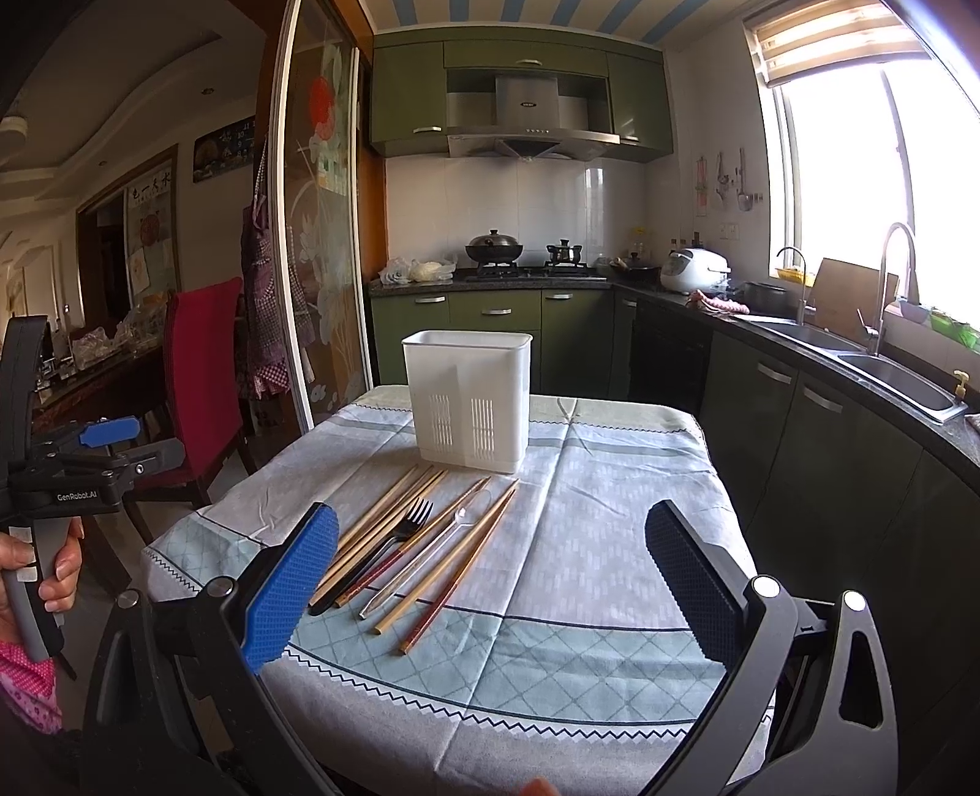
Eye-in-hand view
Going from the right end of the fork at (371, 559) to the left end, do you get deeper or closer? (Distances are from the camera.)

Closer

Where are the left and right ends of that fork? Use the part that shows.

(309, 614) and (432, 503)

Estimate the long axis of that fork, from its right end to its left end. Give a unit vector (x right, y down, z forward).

x=-0.48, y=0.37, z=-0.79

